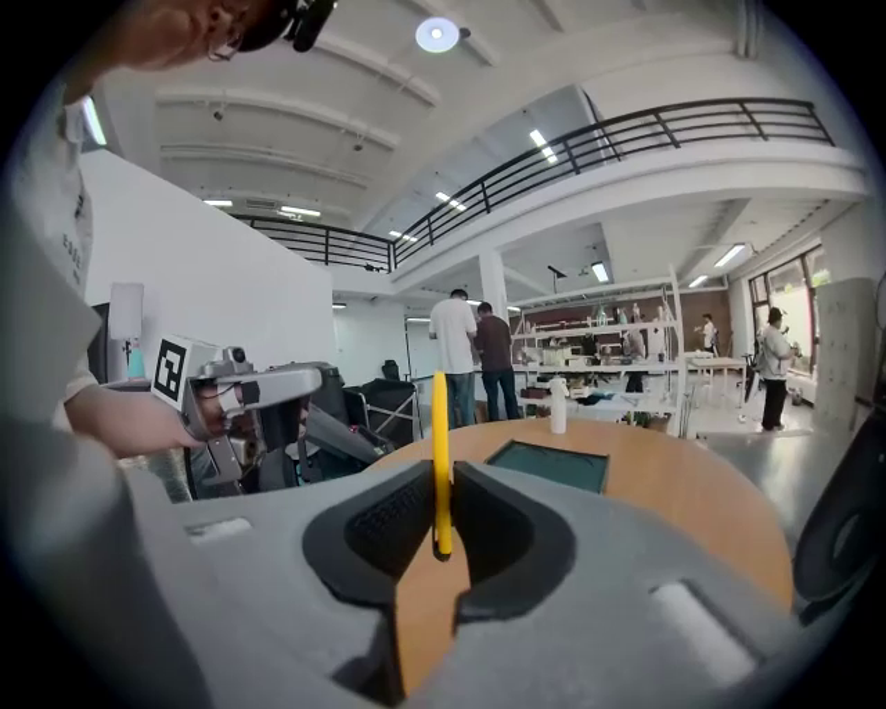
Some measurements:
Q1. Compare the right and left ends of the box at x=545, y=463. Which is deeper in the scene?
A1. the left end

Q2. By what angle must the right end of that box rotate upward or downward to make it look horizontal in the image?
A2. turn it upward by 13°

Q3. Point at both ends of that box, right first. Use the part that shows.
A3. x=606, y=475 and x=489, y=448

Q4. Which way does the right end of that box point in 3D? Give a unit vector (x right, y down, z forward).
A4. x=0.69, y=-0.04, z=-0.72

